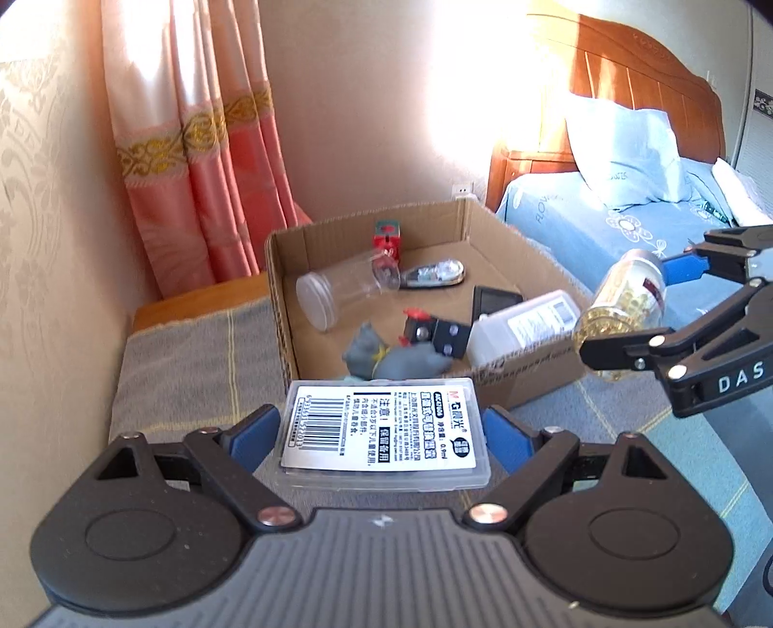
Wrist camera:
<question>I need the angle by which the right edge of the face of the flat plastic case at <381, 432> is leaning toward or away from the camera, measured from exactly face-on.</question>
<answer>4 degrees toward.</answer>
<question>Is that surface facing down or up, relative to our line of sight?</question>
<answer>Up.</answer>
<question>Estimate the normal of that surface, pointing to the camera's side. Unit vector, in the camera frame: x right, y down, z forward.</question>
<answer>[-0.05, -0.73, -0.68]</answer>
